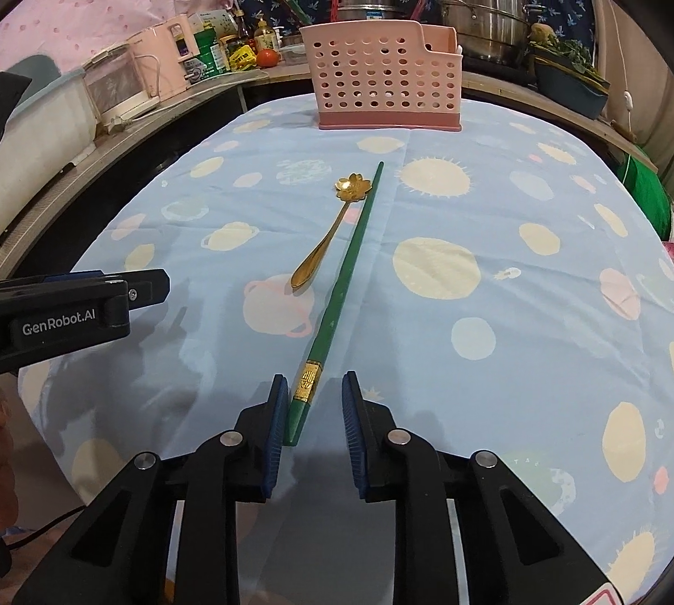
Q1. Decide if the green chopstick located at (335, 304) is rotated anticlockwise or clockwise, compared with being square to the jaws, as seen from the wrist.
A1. clockwise

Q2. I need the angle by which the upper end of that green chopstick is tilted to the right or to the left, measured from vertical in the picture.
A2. 19 deg right

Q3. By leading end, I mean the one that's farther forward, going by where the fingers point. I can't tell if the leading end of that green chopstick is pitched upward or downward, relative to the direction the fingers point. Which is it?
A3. up

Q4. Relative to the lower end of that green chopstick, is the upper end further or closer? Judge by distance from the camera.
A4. further

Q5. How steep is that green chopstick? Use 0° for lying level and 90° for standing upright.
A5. 0 deg

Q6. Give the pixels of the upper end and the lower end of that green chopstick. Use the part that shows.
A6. (382, 162) and (286, 445)

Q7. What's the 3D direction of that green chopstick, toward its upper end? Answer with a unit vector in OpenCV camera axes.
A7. x=0.27, y=-0.79, z=0.55

